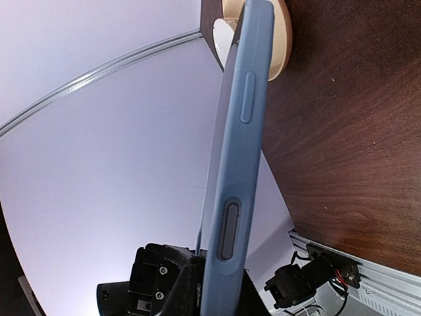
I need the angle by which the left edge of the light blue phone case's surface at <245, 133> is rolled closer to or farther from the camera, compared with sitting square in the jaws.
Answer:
1 deg farther from the camera.
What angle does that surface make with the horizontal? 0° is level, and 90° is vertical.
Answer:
84 deg.
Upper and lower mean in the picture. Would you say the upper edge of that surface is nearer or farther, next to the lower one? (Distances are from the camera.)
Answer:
Farther.
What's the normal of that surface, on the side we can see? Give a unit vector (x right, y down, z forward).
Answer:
[-0.05, -0.16, -0.99]
